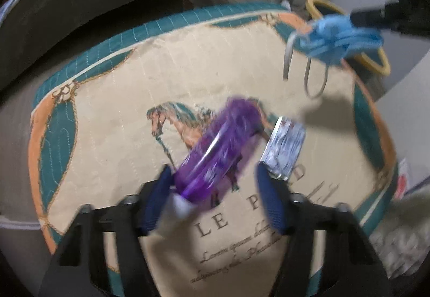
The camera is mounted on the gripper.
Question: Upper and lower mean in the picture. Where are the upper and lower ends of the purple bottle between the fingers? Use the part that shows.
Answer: <252, 102> and <181, 196>

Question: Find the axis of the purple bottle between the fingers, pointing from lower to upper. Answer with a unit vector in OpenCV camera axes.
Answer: (0.58, -0.76, 0.29)

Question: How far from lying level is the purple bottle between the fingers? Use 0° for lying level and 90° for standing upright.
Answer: 3°

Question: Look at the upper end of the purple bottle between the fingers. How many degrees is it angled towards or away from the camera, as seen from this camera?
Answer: 19° away from the camera

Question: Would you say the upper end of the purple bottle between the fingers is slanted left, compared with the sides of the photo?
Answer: No

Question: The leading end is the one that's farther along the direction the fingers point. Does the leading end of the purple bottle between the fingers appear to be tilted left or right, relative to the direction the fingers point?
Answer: Right

